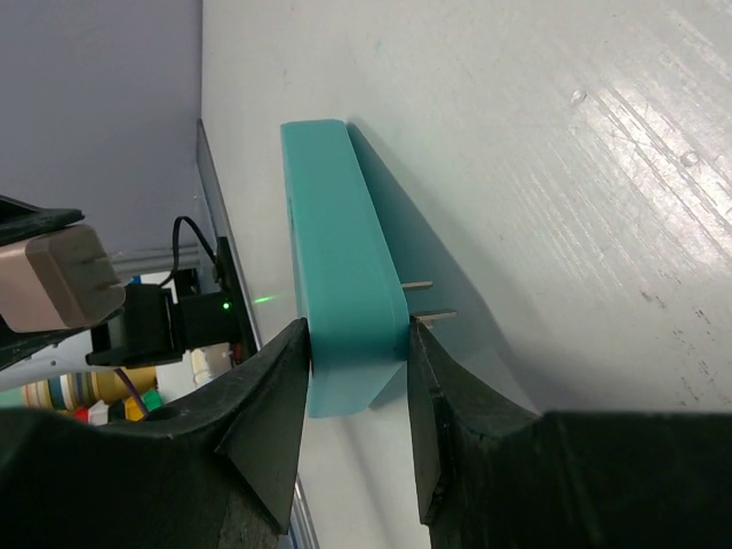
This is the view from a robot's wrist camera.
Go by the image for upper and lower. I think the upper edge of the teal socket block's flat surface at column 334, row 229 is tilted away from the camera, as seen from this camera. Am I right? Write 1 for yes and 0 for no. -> 1
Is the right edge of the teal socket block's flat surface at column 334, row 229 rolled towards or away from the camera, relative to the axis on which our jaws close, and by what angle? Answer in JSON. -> {"direction": "away", "degrees": 3}
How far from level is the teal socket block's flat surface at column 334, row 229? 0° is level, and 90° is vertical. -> 80°.
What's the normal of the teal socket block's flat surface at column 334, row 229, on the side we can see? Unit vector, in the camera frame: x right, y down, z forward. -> (0.04, -0.69, -0.72)
